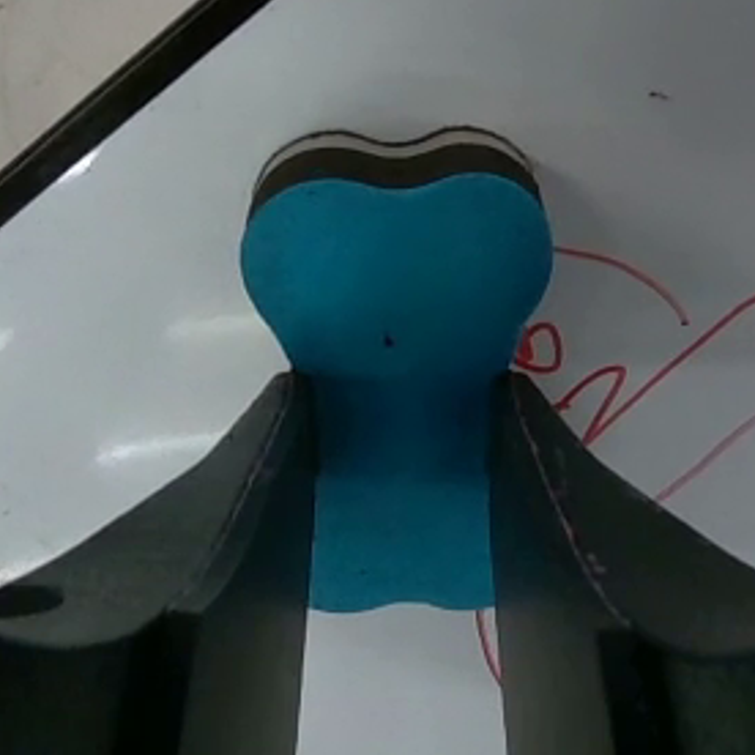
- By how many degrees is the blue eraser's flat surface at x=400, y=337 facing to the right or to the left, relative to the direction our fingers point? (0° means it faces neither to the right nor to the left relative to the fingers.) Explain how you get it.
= Normal (right, down, forward): (0.05, 0.56, -0.83)
Fingers: (0.02, -0.83, 0.56)
Result: 5° to the right
